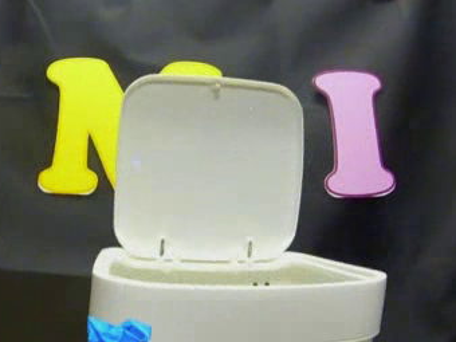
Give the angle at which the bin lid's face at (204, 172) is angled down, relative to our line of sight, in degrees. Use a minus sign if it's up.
0

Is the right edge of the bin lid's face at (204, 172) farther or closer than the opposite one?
Farther.

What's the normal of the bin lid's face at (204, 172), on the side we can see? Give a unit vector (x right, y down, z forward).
(0.22, -0.01, -0.98)

